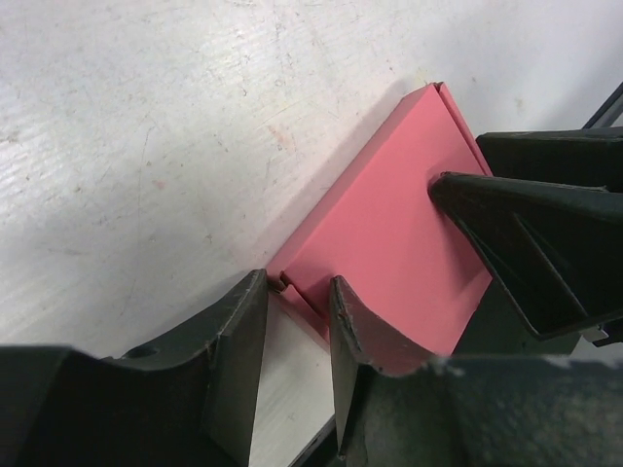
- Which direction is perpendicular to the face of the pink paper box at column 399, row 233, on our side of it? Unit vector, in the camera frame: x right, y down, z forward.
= [0.51, 0.01, -0.86]
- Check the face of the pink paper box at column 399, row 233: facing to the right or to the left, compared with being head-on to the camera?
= to the right
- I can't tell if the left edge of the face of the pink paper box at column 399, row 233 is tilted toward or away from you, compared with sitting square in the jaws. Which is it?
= toward me
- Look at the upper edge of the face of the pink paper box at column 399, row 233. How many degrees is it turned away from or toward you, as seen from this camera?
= 0 degrees
